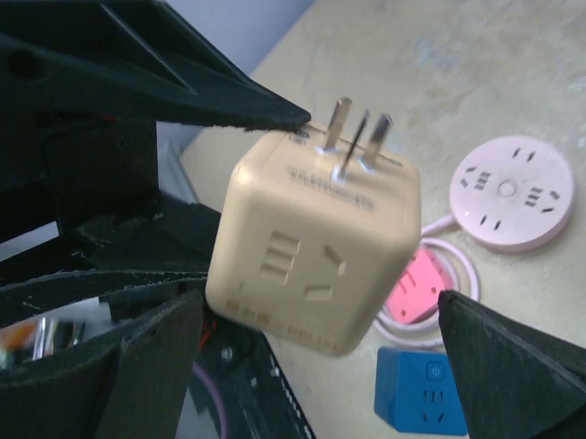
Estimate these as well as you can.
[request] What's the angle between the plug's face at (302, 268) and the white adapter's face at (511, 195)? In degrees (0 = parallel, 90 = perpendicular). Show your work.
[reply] Normal (right, down, forward): (-0.23, 0.47, -0.85)
Other normal: (-0.59, -0.27, -0.76)
Result: 49°.
